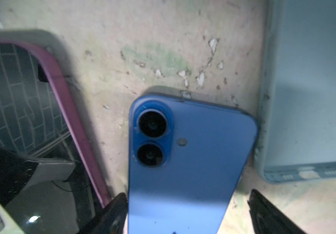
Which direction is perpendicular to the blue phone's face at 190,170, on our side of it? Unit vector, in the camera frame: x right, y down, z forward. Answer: x=-0.09, y=0.36, z=-0.93
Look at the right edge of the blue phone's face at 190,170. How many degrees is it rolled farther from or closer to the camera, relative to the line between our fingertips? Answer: 1 degree farther from the camera
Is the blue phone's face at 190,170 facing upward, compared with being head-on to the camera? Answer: no
